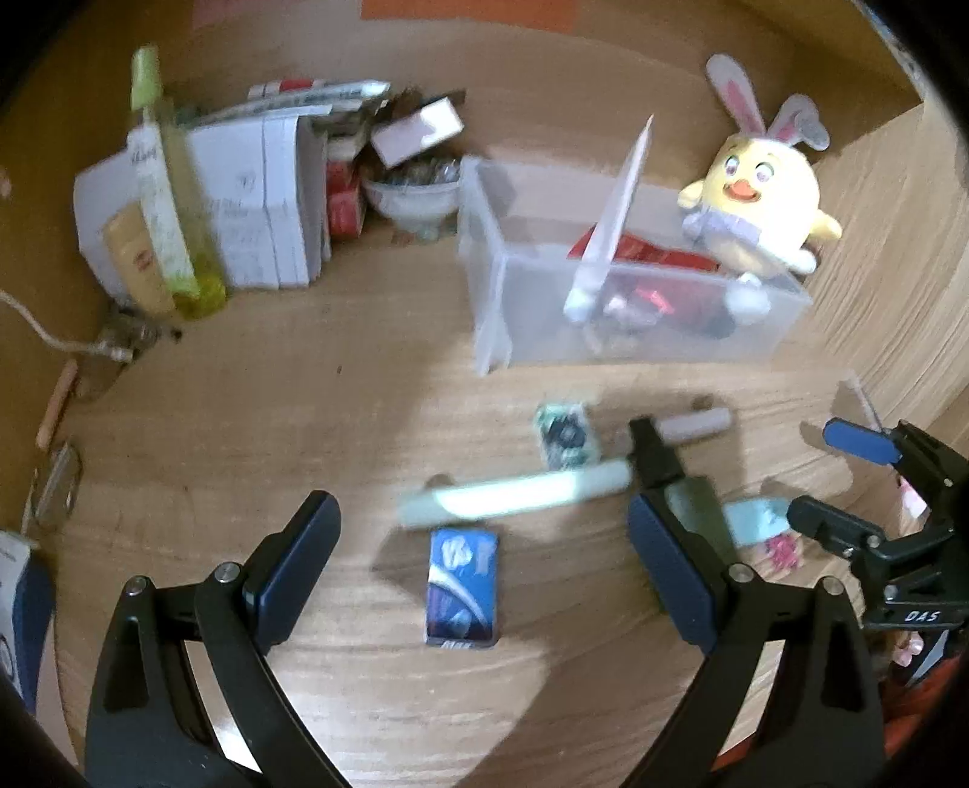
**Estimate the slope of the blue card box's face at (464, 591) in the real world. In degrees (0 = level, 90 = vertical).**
1 degree

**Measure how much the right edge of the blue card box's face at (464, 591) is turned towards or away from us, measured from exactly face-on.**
2 degrees away

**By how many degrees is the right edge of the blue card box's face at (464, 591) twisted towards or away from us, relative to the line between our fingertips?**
4 degrees away

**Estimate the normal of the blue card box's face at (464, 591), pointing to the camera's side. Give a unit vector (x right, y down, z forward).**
[0.09, -0.61, -0.78]

